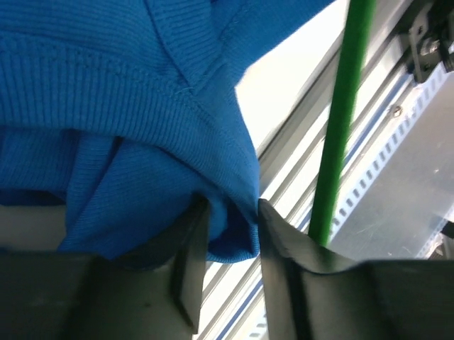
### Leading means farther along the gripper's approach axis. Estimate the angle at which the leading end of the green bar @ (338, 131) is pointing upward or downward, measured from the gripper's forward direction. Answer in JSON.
{"direction": "up", "degrees": 47}

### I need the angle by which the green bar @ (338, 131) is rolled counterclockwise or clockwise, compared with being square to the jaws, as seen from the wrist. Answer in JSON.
{"direction": "CW", "degrees": 12}

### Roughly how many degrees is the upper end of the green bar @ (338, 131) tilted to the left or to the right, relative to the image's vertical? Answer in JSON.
{"direction": "right", "degrees": 11}

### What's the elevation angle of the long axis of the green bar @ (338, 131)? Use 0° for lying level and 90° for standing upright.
12°

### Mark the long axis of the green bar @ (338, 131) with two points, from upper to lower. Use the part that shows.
(362, 0) and (316, 243)

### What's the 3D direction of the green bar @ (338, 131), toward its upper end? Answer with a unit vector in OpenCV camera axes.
[0.14, -0.98, -0.12]

